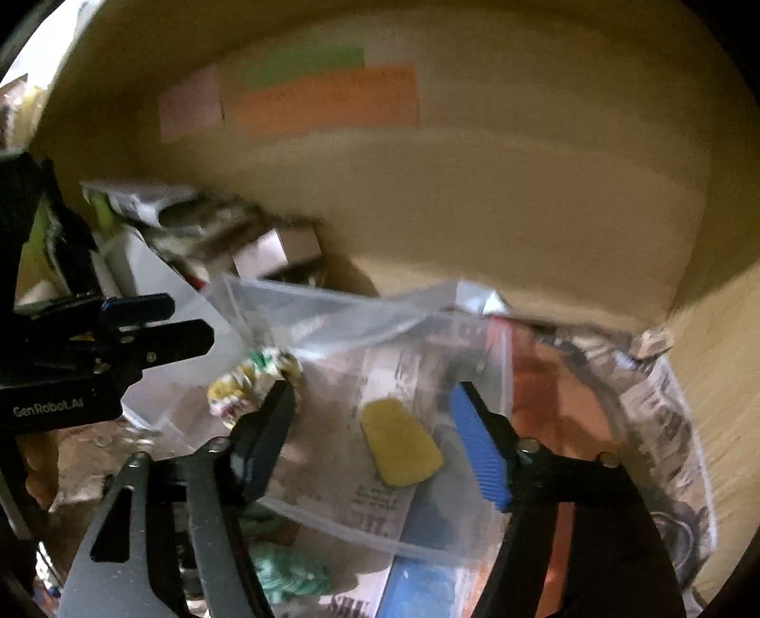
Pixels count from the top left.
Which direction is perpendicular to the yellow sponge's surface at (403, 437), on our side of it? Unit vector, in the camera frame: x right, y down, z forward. [-0.12, -0.72, -0.69]
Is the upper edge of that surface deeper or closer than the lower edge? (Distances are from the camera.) deeper
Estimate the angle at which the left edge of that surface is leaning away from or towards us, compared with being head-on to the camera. away by 3°
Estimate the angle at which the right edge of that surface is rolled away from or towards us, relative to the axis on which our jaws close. towards by 8°
